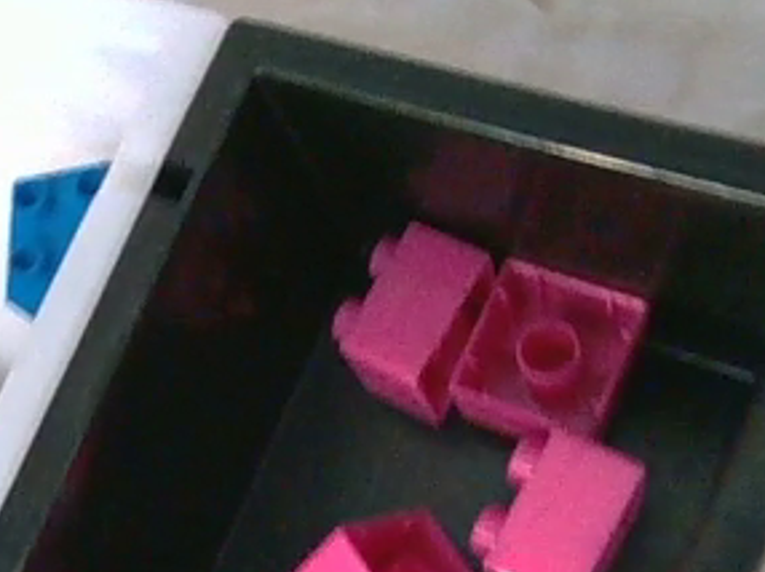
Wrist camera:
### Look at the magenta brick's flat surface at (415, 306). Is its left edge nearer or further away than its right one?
Further away

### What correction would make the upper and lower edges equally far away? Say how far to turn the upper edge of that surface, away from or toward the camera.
Turn it toward the camera by 21°

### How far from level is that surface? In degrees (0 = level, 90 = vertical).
1°

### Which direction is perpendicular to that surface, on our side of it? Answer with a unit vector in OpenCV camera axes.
(-0.21, -0.38, -0.90)

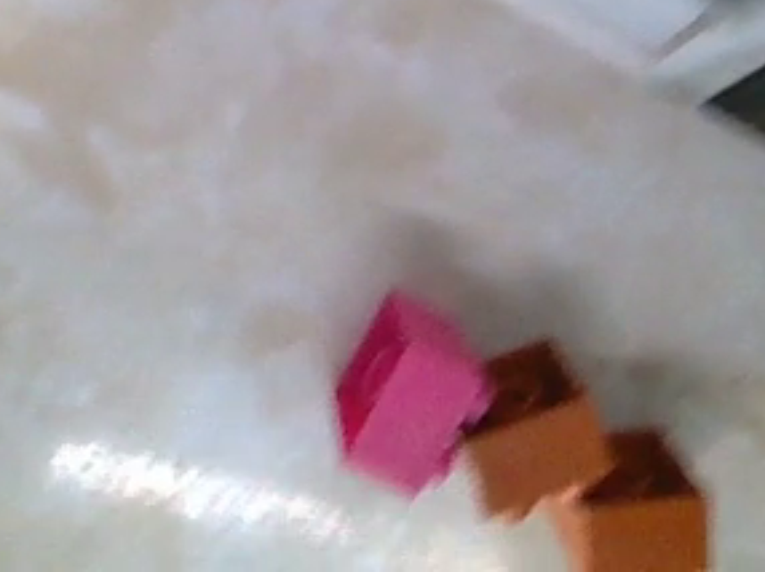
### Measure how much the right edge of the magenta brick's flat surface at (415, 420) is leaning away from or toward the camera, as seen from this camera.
Away from the camera by 11°

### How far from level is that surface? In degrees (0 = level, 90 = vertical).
1°

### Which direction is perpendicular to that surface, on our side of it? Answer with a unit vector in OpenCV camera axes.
(0.14, 0.38, -0.92)

